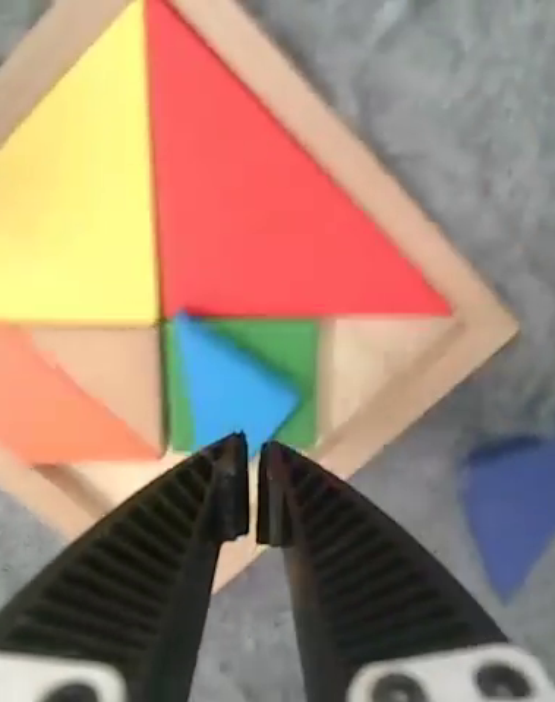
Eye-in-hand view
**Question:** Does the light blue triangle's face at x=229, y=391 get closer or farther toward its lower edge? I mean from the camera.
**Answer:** farther

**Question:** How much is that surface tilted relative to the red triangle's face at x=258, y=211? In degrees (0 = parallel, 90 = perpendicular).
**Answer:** 5 deg

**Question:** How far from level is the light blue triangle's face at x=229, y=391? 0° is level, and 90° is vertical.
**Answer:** 5 deg

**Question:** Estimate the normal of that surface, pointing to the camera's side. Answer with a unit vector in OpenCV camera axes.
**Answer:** (-0.05, 0.35, -0.94)

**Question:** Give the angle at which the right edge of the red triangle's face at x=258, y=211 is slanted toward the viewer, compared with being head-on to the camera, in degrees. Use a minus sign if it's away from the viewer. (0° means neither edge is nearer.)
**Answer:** 0

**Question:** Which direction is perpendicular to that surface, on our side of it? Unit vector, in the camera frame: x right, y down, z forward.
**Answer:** (0.03, 0.29, -0.96)

